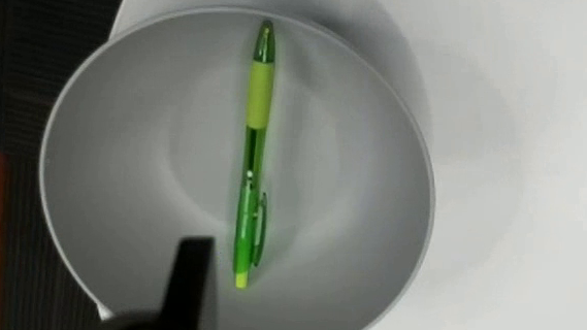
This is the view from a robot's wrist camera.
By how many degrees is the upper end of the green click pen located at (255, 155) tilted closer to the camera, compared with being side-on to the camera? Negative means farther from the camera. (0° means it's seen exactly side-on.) 26
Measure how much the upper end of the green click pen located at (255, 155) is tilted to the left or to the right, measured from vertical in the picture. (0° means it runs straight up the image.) 4° right
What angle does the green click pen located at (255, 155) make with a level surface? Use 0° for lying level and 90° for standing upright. 1°
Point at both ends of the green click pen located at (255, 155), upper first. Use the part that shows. (265, 19) and (244, 288)
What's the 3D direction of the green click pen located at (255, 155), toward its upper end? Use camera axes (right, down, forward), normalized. x=0.09, y=-0.90, z=-0.43
